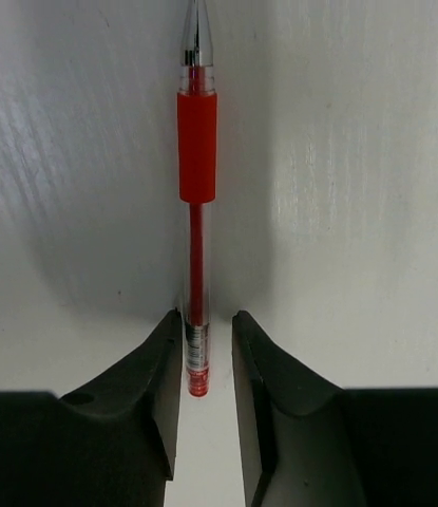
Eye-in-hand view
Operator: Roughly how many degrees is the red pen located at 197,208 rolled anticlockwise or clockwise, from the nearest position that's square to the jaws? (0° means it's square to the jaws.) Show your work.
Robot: Ends: upper 199,0; lower 196,396
Axis, lower to upper (right, down, forward): (0.03, -0.85, -0.53)
Fingers: (-0.02, -0.75, 0.67)
Result: 2° clockwise
